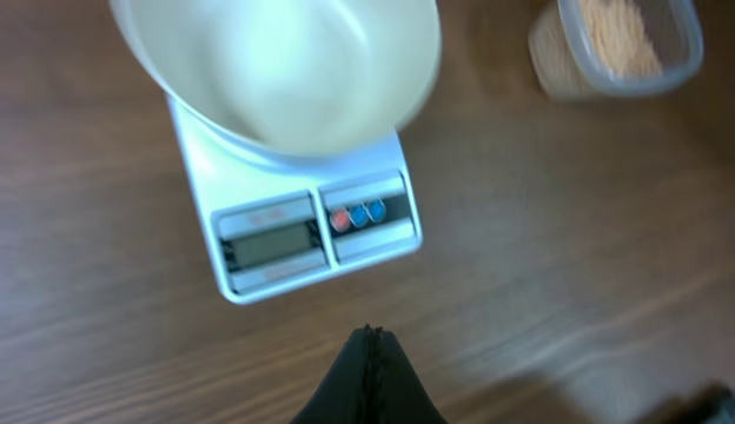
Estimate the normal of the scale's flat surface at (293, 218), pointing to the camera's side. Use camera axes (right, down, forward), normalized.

x=0.34, y=-0.04, z=-0.94

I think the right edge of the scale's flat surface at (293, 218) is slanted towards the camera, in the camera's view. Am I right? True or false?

False

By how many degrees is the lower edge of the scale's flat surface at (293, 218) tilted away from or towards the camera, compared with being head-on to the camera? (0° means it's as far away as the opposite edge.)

Towards by 2 degrees

